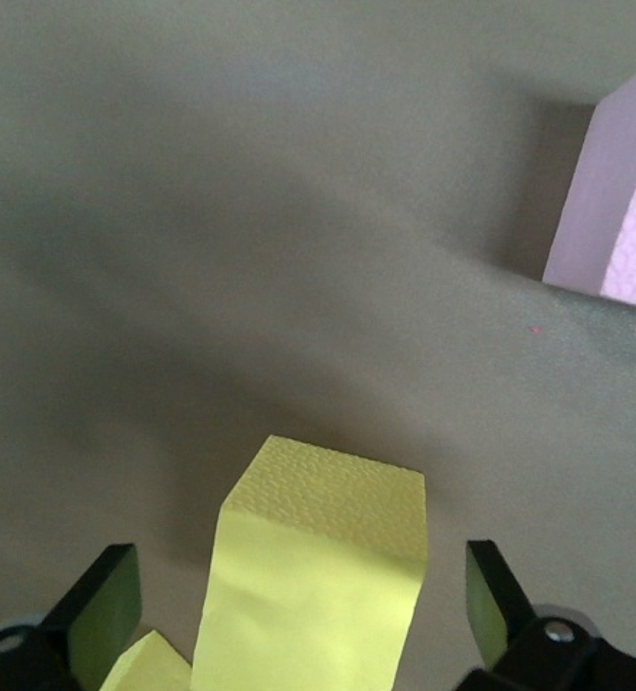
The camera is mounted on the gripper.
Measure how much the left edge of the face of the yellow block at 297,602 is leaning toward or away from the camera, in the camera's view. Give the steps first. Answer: Normal (right, down, forward): [-0.17, 0.17, -0.97]
Result: Away by 14°
